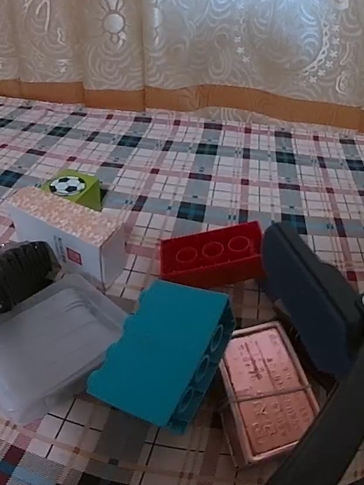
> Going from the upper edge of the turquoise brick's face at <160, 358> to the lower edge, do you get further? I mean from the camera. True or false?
False
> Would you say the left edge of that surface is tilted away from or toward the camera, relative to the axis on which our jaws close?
Away
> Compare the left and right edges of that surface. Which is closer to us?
Right
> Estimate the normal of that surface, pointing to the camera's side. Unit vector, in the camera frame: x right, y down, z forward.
x=-0.24, y=-0.60, z=-0.77
